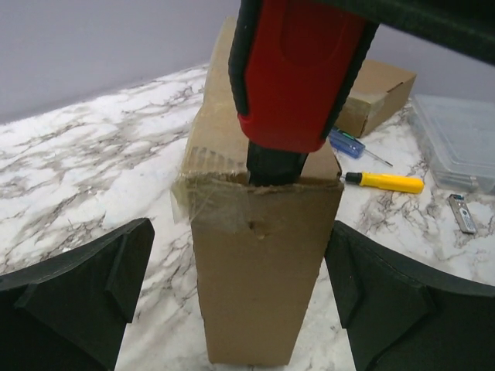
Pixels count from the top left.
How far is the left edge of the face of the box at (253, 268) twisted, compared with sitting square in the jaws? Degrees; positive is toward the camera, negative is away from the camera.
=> -2
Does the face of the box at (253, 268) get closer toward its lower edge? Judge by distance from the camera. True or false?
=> false
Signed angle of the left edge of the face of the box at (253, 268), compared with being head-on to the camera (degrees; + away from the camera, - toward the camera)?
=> 3
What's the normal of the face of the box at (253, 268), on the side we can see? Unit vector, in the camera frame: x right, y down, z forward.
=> x=-0.05, y=0.64, z=-0.77
